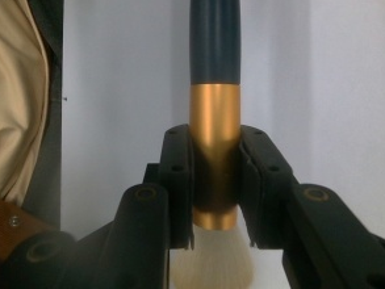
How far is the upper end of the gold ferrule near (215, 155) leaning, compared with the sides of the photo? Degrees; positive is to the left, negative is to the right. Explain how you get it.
Ends: upper (218, 84); lower (212, 229)
Result: -2
